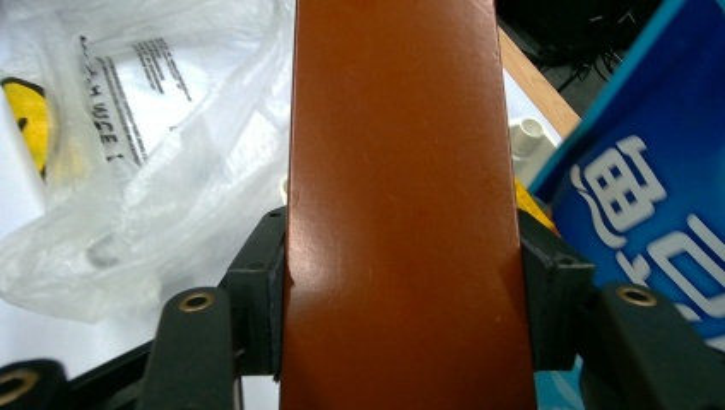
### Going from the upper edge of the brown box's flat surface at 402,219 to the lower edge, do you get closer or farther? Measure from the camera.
Closer

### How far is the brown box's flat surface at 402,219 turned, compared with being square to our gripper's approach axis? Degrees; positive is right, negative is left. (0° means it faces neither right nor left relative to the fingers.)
1

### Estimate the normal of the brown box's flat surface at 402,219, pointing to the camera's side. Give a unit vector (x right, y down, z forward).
[0.02, -0.19, -0.98]

